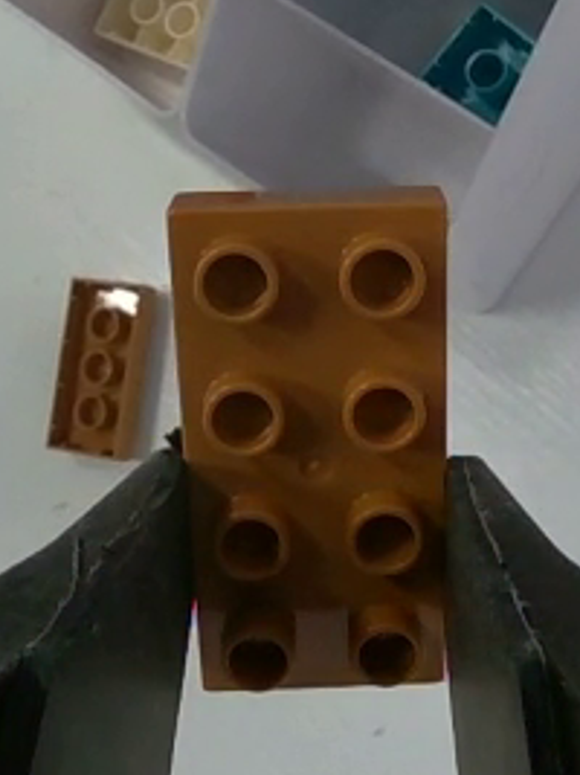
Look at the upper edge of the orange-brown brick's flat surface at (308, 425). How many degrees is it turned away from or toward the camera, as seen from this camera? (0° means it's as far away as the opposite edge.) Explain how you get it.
Normal (right, down, forward): [-0.05, 0.29, -0.96]
Result: toward by 19°
